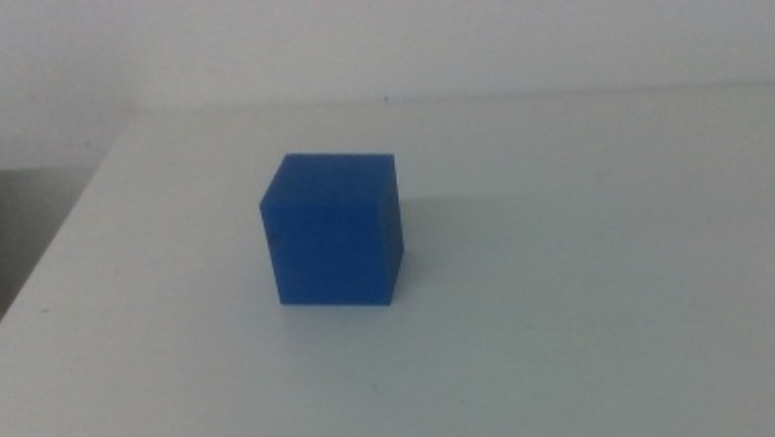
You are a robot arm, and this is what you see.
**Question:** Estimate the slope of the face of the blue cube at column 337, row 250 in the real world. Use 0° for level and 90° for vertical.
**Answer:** 83 degrees

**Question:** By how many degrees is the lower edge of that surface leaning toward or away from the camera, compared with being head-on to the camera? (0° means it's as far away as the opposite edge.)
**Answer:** 38 degrees away

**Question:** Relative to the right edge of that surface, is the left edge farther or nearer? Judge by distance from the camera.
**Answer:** farther

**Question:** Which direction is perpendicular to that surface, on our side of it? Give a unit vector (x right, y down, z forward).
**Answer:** [-0.11, 0.58, -0.81]

